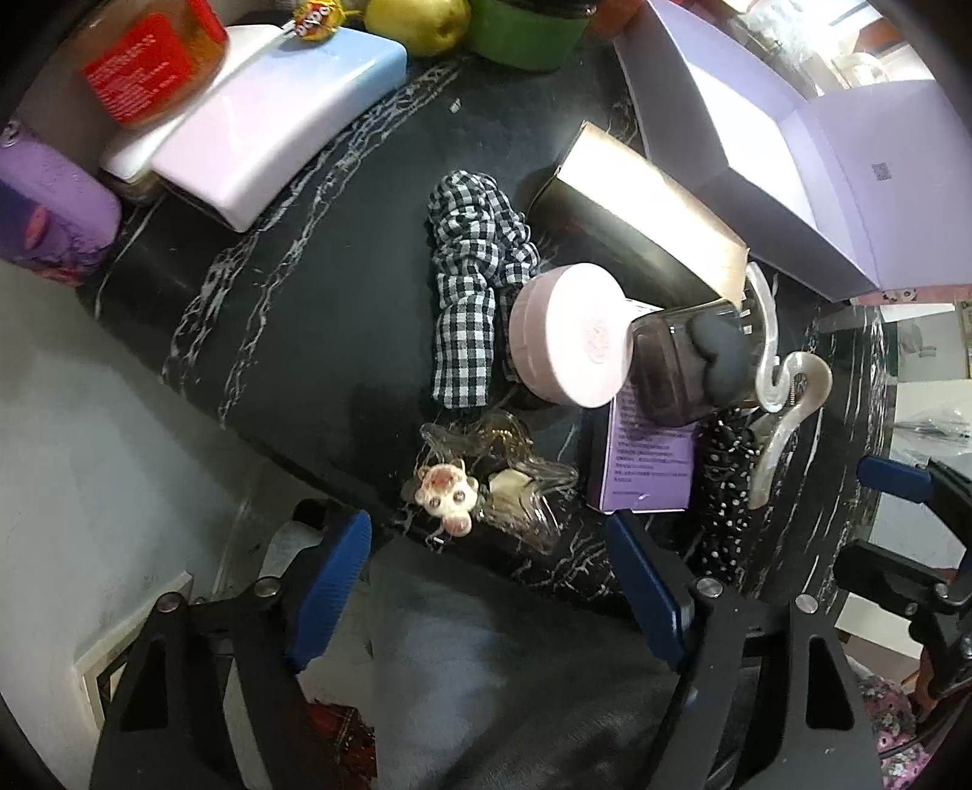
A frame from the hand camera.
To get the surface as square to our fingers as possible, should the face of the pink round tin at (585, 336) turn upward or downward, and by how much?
Turn it 10° downward.
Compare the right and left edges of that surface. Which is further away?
The right edge.
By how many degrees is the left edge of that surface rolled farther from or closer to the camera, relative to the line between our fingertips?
26° closer to the camera.
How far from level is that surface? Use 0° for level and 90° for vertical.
16°.
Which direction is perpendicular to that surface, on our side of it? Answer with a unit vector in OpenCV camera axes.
x=0.46, y=0.06, z=-0.89
